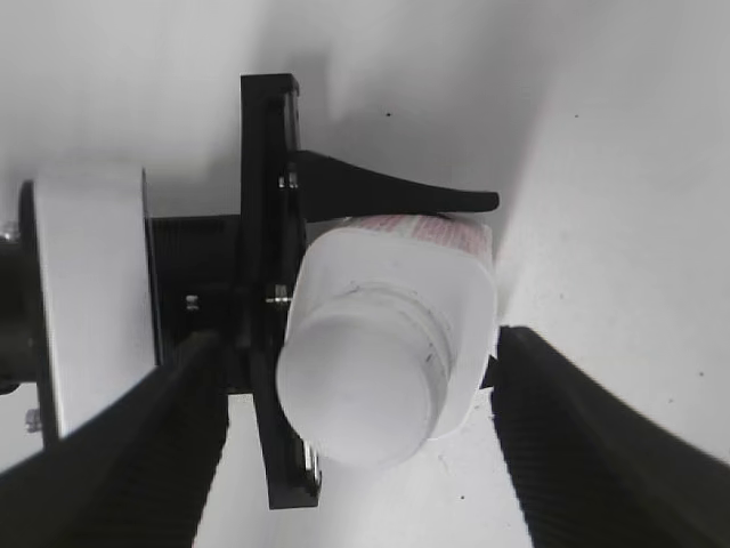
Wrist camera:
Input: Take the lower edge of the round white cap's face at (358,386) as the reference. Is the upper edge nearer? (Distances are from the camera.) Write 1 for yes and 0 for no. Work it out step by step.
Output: Normal (right, down, forward): x=-0.22, y=0.21, z=-0.95
Result: 1
